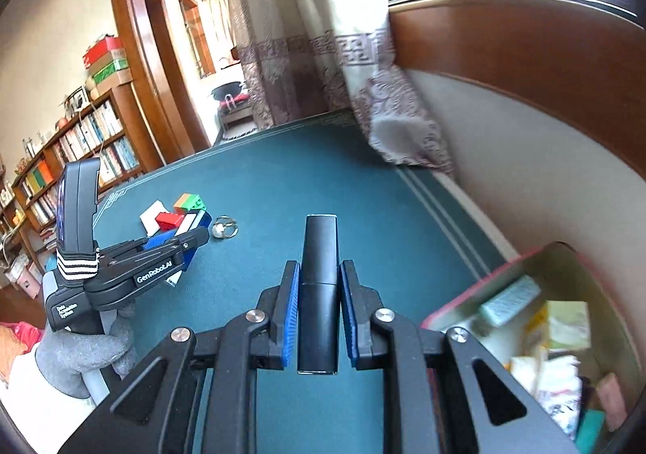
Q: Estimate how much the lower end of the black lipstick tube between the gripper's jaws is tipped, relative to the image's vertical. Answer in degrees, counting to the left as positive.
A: 1
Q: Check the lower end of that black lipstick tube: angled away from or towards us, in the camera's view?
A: towards
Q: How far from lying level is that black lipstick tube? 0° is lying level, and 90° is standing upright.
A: 11°
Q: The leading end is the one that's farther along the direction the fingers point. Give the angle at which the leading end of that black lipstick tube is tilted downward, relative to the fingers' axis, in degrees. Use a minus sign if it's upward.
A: -37
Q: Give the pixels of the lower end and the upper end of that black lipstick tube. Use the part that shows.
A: x=316, y=374 and x=320, y=214
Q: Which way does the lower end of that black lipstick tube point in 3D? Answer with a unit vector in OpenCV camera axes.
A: x=-0.01, y=0.84, z=-0.54
